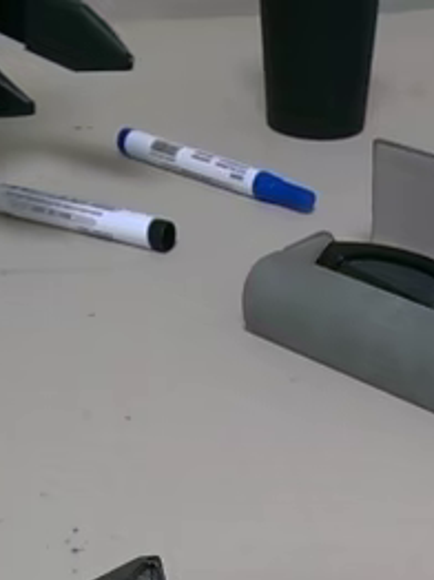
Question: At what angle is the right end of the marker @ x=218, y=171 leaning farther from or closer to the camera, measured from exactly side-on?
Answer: 39° closer to the camera.

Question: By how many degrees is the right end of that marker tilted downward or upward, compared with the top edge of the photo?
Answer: 18° downward.

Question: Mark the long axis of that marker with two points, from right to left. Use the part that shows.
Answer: x=315, y=202 and x=117, y=139

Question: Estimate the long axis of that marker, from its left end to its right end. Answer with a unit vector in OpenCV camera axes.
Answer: (0.75, 0.28, -0.60)

